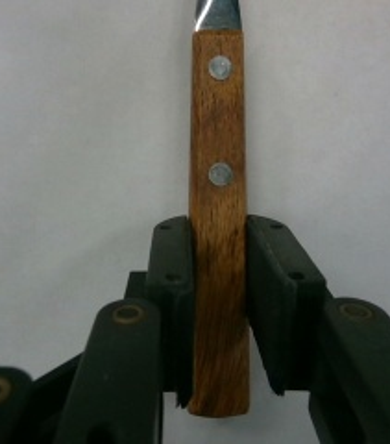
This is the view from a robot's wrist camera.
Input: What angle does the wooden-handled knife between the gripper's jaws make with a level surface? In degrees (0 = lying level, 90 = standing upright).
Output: 0 degrees
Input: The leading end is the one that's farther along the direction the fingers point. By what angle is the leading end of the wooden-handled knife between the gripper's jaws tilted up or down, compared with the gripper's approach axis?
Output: Up by 70 degrees
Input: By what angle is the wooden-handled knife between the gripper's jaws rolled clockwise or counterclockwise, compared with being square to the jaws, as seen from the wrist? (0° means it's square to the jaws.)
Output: Counterclockwise by 1 degree
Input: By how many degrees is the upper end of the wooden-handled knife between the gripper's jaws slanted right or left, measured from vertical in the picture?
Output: Left by 1 degree
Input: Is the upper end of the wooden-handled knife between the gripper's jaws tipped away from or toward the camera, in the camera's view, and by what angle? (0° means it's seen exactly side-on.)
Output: Away from the camera by 5 degrees
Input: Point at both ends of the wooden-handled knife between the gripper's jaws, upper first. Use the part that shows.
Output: (216, 0) and (221, 417)
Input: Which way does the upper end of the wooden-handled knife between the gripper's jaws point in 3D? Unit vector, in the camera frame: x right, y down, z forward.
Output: [-0.01, -1.00, 0.05]
